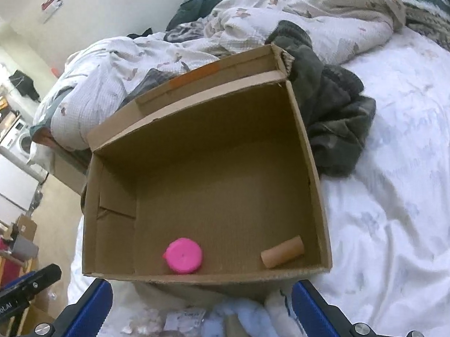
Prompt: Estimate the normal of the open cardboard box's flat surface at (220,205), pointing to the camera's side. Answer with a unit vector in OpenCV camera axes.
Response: x=-0.37, y=-0.39, z=-0.84

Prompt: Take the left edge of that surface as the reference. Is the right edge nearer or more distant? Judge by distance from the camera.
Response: nearer

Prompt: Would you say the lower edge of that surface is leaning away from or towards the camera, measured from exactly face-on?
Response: towards the camera

